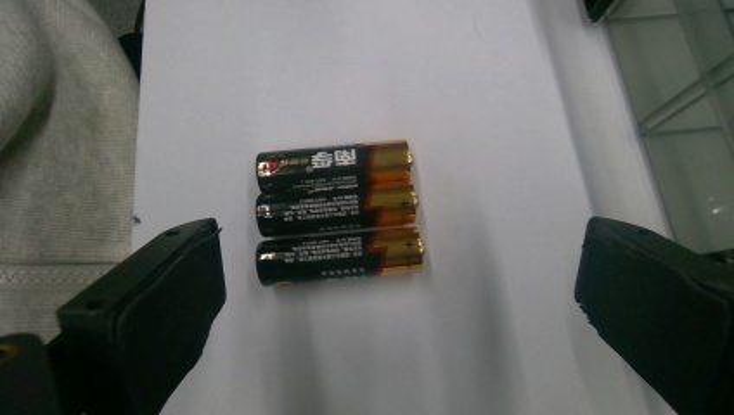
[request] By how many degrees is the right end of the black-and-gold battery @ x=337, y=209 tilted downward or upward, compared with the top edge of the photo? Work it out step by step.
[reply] Ends: right x=416, y=204; left x=256, y=215
Result: upward by 4°
